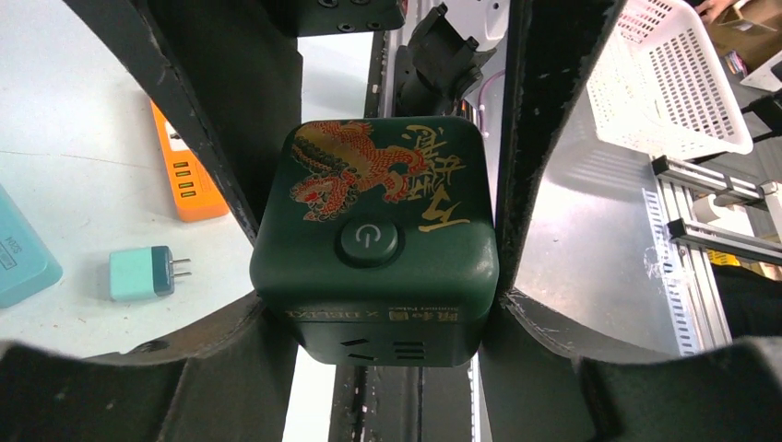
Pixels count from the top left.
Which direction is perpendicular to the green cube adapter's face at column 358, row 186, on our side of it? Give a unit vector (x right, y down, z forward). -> (-0.09, -0.56, -0.82)
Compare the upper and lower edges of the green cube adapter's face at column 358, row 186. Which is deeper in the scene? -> upper
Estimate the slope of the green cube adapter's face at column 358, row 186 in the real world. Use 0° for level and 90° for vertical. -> 28 degrees
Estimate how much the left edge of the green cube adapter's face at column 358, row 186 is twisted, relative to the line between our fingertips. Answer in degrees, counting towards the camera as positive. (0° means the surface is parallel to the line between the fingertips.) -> -4
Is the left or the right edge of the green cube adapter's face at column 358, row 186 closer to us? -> right
